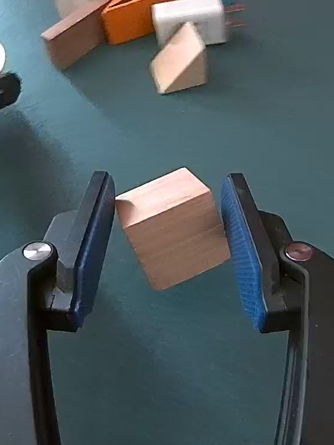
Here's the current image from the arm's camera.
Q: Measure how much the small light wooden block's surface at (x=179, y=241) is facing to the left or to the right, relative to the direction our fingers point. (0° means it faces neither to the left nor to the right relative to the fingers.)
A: right by 16 deg
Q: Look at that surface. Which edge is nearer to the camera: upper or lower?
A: upper
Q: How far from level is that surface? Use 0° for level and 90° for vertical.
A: 54 deg
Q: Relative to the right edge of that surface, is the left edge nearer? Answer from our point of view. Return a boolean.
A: true
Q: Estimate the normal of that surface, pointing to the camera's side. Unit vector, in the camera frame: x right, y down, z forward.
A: [0.28, 0.40, -0.87]
